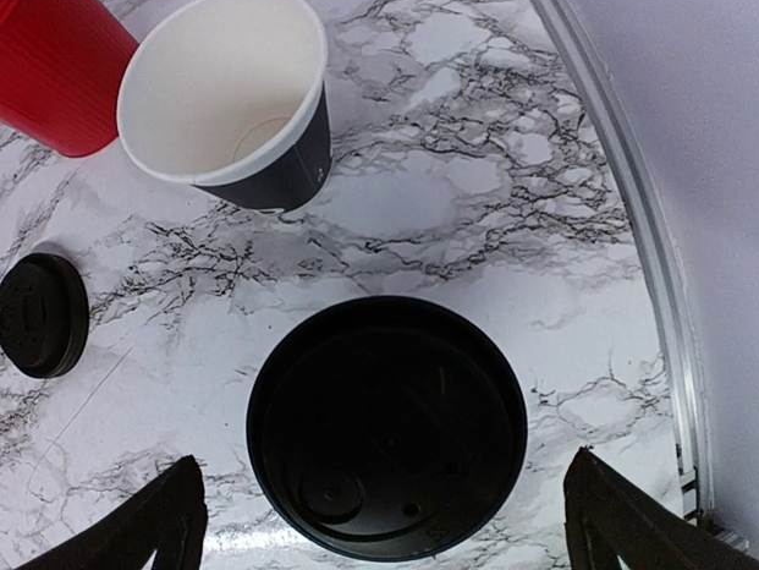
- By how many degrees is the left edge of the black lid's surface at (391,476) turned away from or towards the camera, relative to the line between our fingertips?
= away by 5 degrees
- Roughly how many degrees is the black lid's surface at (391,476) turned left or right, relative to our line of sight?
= left by 4 degrees
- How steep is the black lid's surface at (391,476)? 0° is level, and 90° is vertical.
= 6 degrees
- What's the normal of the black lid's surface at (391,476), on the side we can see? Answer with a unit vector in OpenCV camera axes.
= (-0.09, -0.16, -0.98)
